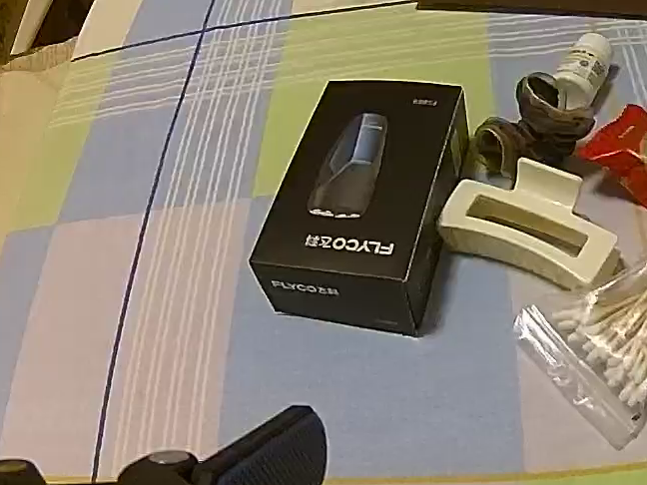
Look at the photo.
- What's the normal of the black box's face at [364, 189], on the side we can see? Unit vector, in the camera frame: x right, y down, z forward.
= (-0.26, -0.58, -0.77)
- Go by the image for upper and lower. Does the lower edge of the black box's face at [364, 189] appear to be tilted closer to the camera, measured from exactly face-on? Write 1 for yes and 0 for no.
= 1
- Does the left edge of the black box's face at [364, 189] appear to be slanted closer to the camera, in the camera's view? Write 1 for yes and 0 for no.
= 0
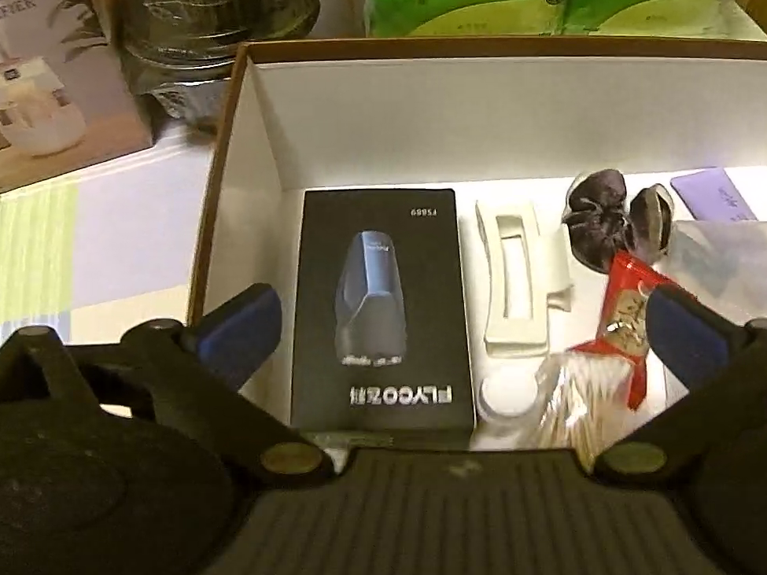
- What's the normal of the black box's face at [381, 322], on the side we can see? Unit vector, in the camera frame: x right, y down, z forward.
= (-0.02, -0.42, -0.91)
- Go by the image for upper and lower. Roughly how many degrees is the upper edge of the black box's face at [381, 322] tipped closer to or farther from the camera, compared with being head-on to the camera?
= 21° farther.
